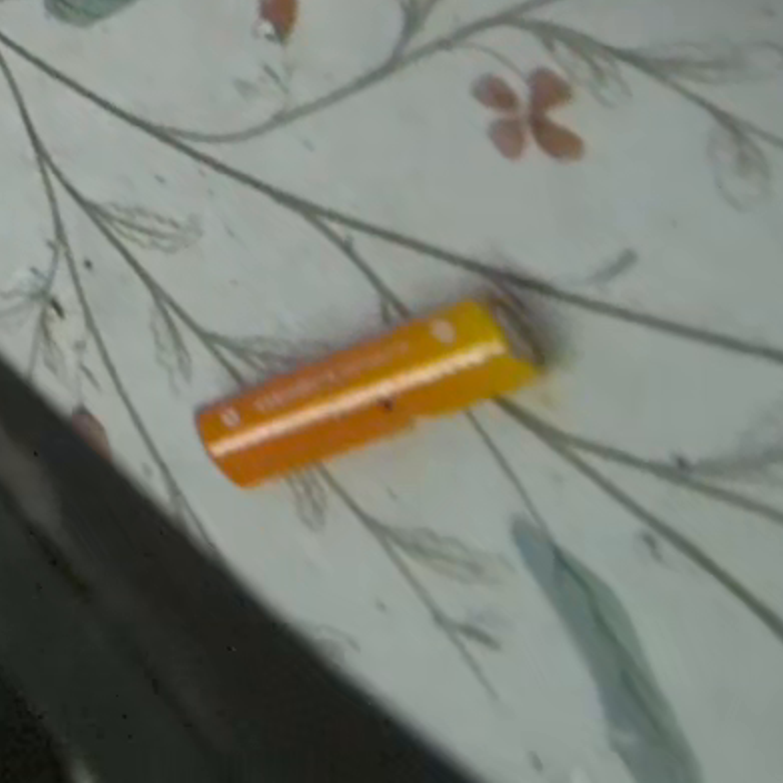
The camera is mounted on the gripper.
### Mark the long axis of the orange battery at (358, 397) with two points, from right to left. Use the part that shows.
(516, 333) and (210, 455)

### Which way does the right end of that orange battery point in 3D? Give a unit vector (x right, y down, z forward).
[0.80, -0.46, -0.38]

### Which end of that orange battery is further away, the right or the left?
the left end

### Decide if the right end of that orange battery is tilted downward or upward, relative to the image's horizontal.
upward

